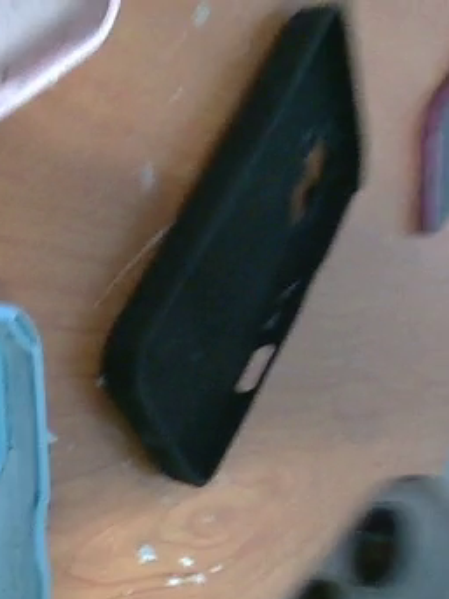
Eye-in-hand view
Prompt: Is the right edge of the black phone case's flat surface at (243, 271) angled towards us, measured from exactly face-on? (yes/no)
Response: no

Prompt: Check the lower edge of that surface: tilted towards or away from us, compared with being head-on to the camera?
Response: away

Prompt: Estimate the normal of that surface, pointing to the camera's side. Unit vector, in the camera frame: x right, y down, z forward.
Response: [0.91, 0.14, -0.40]

